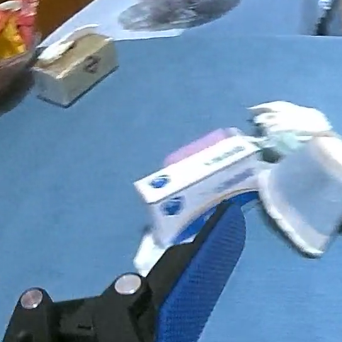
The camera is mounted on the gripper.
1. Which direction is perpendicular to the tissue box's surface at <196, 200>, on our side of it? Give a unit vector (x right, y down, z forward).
[0.42, 0.46, -0.78]
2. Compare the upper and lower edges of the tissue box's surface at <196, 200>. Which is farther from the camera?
lower
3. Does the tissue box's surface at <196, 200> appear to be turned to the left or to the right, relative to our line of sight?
right
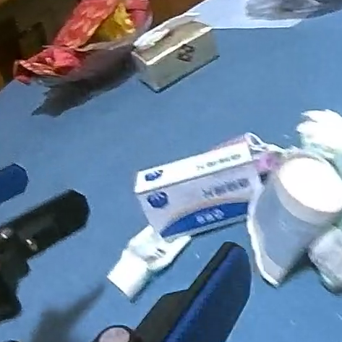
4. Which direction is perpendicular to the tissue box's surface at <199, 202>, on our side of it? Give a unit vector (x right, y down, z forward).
[-0.04, 0.53, -0.85]
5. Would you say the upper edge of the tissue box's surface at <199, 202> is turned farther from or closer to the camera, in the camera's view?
closer
